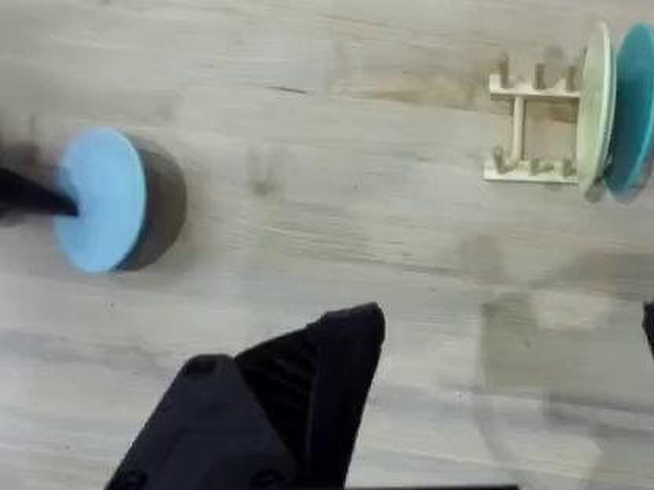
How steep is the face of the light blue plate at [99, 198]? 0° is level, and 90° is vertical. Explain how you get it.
Normal (right, down, forward): (-0.34, -0.07, -0.94)
Up: (-0.34, -0.08, -0.94)
Result: 1°
